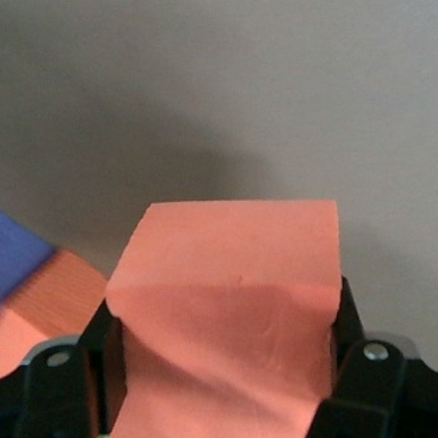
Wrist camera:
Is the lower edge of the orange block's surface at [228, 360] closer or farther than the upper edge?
Farther.
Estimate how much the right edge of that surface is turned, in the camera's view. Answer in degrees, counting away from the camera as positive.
-5
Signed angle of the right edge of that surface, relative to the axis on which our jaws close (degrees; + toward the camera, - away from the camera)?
1
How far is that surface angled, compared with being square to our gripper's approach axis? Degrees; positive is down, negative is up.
2
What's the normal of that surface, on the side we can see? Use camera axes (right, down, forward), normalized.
x=-0.10, y=0.35, z=-0.93
